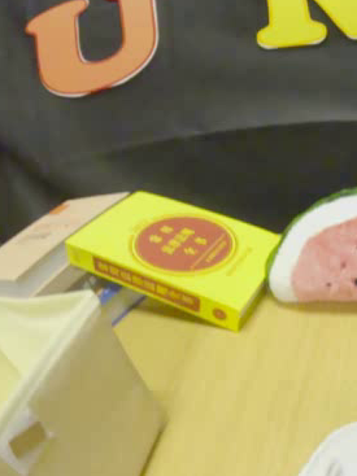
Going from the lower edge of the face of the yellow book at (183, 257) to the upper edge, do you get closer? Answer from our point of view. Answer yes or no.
No

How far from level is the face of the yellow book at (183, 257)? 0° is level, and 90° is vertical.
21 deg

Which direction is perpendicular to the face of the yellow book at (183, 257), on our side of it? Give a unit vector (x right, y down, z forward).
(0.04, -0.80, -0.59)

